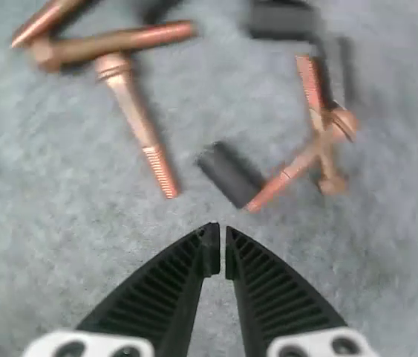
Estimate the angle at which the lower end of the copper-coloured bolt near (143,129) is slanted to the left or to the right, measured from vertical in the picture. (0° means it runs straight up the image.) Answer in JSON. {"direction": "right", "degrees": 26}
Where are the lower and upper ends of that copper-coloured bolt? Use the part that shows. (175,196) and (106,55)
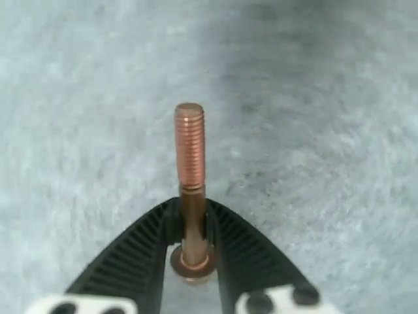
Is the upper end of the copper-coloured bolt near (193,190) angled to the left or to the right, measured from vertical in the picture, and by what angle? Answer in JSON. {"direction": "left", "degrees": 2}
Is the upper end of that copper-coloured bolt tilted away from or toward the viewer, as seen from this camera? Toward.
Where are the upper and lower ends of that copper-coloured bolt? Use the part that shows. (189,103) and (196,283)
